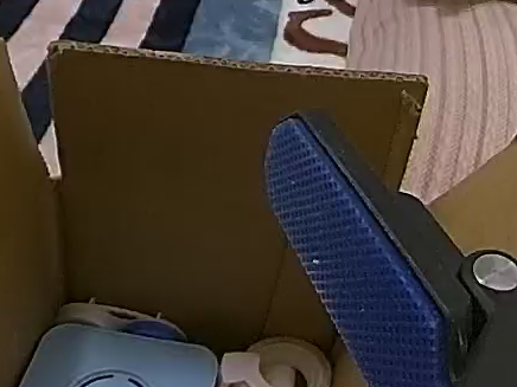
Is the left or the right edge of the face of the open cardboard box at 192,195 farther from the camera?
Left

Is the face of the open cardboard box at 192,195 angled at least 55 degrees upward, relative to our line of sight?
No

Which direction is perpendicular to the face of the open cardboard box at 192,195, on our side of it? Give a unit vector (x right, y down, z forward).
[-0.14, 0.70, -0.70]

